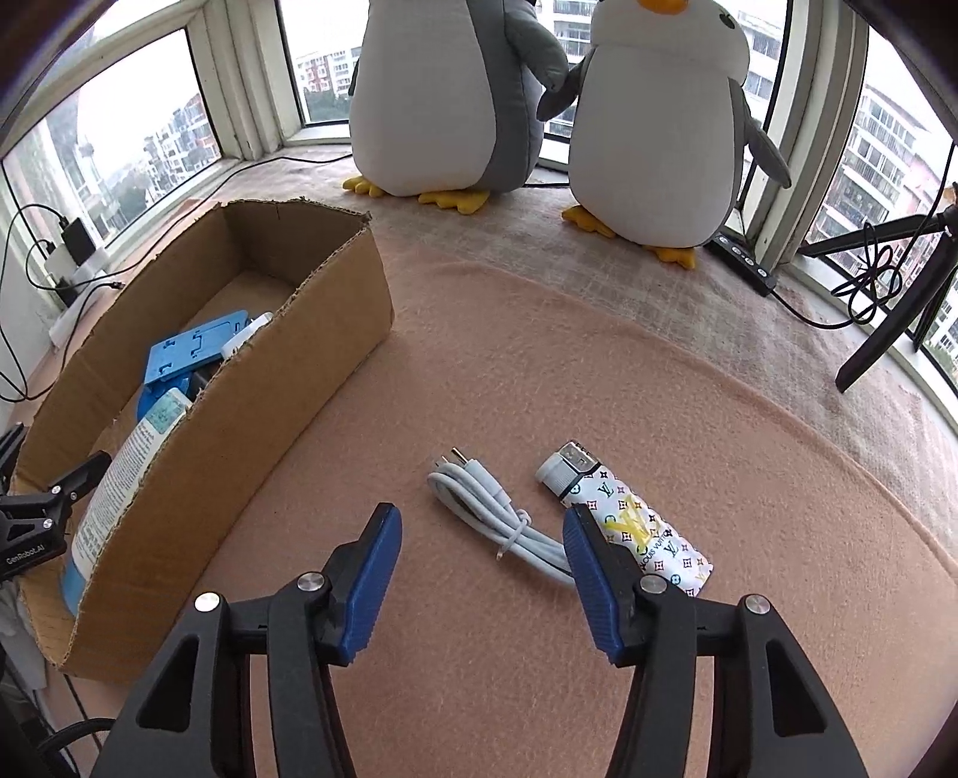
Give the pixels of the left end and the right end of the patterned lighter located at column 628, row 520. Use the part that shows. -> column 550, row 454 and column 704, row 586
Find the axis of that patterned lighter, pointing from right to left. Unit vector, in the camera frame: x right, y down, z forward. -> (-0.70, -0.57, 0.43)
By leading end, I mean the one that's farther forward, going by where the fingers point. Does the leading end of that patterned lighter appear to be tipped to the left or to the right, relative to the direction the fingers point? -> left
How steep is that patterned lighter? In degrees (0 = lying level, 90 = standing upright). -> 0 degrees
